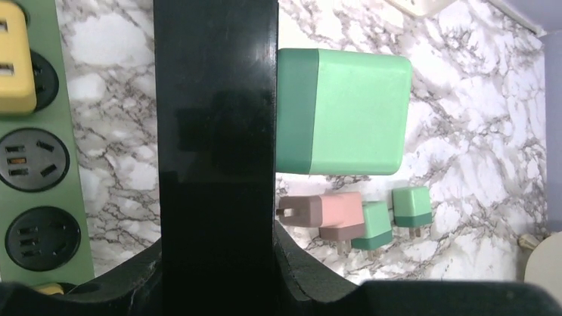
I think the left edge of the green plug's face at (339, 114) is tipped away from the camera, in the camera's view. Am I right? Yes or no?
No.
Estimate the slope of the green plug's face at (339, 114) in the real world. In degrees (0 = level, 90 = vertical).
29 degrees.
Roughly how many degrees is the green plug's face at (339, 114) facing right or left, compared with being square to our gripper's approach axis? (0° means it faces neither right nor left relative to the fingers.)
5 degrees right.
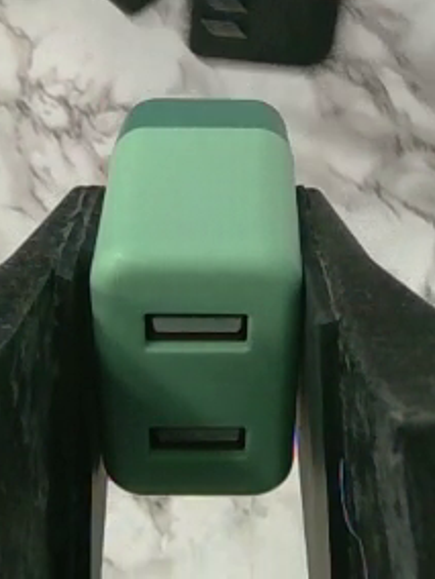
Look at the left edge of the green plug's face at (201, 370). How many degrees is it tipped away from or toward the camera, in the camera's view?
3 degrees away.
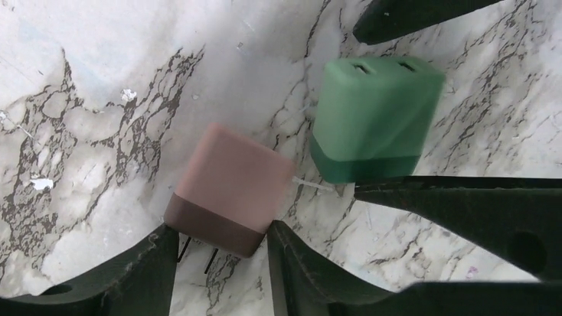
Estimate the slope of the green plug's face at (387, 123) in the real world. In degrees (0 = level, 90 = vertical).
19 degrees.
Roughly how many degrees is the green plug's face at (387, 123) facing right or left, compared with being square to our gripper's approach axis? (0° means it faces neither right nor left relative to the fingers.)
7 degrees right.
